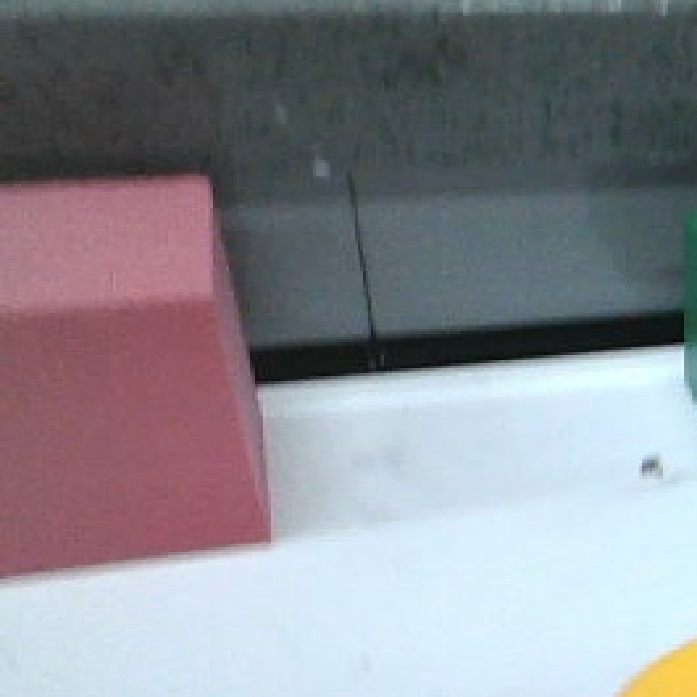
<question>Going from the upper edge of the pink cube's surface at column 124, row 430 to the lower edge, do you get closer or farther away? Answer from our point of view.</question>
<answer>farther away</answer>
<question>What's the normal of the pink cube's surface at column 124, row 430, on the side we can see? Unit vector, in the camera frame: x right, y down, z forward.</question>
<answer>[0.06, 0.49, -0.87]</answer>
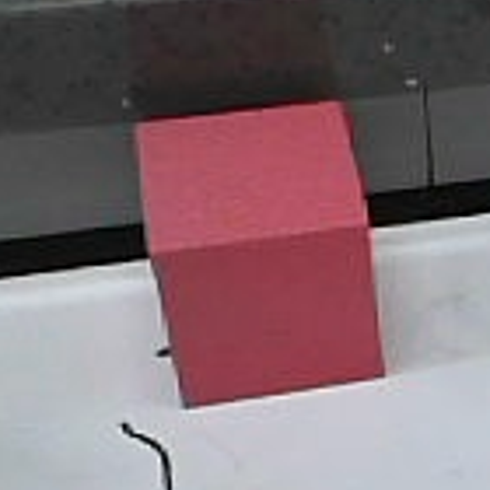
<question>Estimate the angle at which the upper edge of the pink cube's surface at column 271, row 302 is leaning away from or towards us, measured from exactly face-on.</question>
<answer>towards us by 41°</answer>
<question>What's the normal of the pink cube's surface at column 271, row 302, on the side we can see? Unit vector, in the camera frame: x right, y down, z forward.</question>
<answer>[0.09, 0.63, -0.77]</answer>
